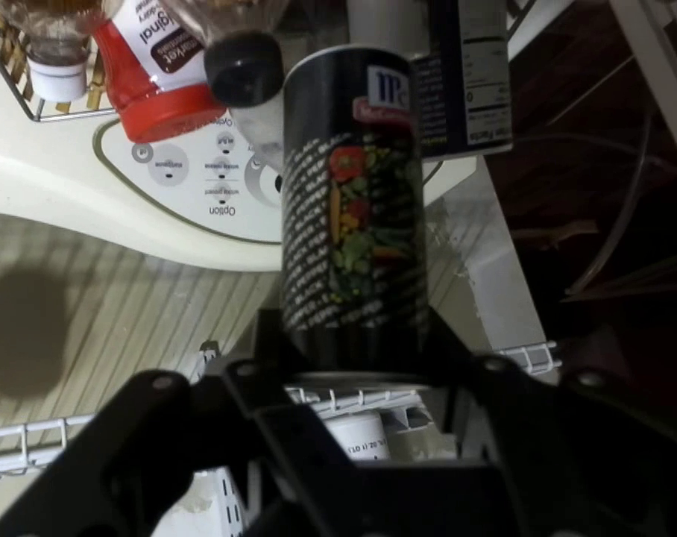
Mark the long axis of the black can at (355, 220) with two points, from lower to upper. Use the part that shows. (357, 386) and (353, 44)
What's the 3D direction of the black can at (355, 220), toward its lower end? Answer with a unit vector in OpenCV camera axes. [0.01, 0.98, -0.21]
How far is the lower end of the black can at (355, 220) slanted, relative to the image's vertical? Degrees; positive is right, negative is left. 1
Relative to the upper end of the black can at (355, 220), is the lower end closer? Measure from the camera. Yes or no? yes
